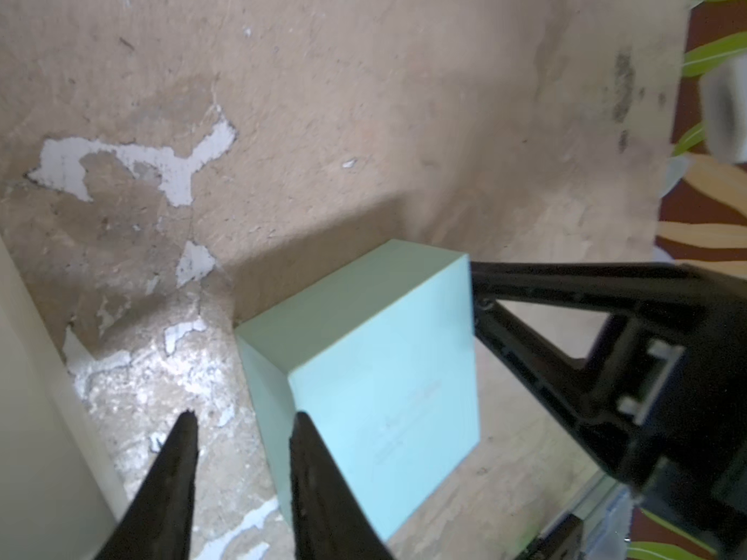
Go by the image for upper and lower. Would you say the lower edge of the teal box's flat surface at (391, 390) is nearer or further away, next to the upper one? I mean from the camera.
further away
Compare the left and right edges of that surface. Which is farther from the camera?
the right edge
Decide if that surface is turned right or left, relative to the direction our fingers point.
right
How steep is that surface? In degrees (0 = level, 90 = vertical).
1°
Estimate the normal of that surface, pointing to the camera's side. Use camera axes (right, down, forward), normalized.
[0.74, 0.21, -0.63]
